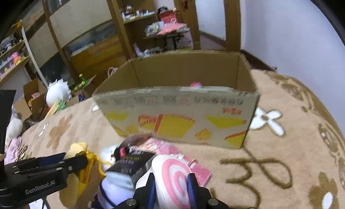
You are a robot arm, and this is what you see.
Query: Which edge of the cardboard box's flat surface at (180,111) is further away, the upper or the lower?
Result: The lower edge
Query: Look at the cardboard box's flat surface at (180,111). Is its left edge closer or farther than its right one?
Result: Farther
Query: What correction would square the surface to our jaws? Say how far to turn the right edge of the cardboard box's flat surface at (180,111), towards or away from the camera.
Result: Turn it away from the camera by 14 deg
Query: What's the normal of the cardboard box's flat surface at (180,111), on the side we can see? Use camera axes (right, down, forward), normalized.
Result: x=-0.24, y=0.66, z=-0.71
